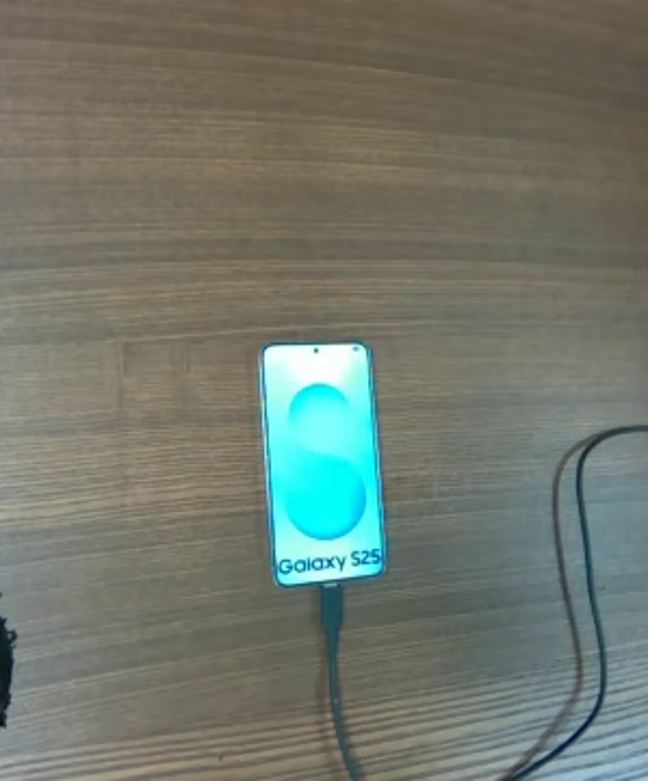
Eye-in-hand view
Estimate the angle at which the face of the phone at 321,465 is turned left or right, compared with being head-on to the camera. 13 degrees right
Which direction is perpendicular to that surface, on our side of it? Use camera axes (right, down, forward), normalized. (0.23, -0.11, -0.97)
